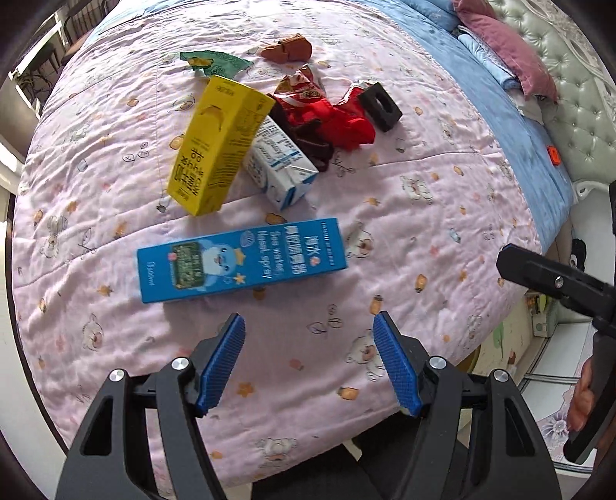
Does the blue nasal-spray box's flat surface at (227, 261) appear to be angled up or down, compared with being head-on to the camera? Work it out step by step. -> Normal (right, down, forward): (0.25, -0.19, -0.95)
Result: up
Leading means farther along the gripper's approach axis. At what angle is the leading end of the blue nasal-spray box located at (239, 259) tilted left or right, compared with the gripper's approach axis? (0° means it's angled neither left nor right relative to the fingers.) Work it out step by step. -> Ends: right (343, 239); left (137, 282)
Axis, left to right (right, down, forward): (0.94, -0.19, 0.29)
Fingers: (-0.01, -0.23, 0.97)
Result: 71 deg right
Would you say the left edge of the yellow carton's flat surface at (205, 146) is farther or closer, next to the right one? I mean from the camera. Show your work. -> Normal (right, down, forward): (-0.33, 0.31, -0.89)
Result: farther
